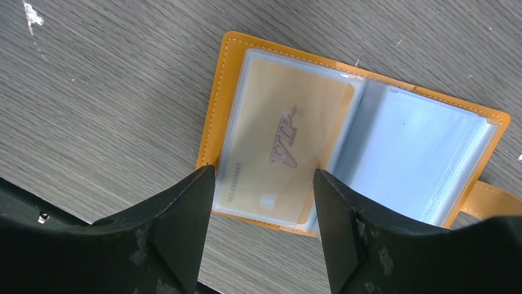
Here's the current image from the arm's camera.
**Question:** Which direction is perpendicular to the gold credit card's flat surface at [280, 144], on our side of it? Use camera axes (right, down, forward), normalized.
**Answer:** [-0.01, 0.34, -0.94]

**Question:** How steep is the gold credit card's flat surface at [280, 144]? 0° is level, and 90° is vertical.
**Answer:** 1°.

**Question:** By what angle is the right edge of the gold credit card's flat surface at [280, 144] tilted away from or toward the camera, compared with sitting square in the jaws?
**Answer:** 0°.

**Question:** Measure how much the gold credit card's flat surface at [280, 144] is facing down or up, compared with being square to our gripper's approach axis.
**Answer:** 31° up.

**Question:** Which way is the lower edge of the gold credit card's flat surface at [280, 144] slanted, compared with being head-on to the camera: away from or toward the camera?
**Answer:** Away.

